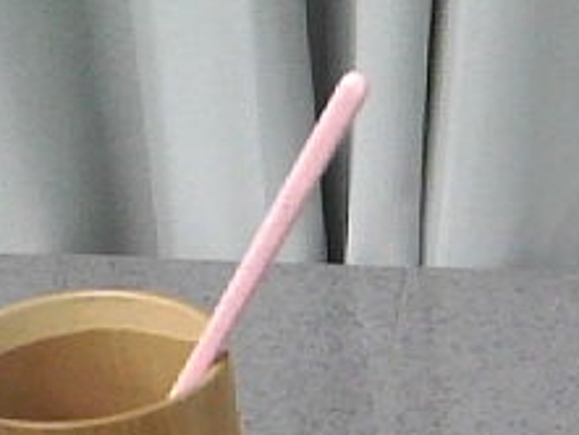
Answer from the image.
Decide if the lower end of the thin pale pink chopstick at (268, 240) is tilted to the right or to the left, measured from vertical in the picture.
left
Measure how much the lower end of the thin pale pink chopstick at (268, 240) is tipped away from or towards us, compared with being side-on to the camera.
away by 25 degrees
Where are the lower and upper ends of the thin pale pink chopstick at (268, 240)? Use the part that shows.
(176, 401) and (362, 74)
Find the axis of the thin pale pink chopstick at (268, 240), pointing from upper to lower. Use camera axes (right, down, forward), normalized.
x=-0.47, y=0.79, z=0.39
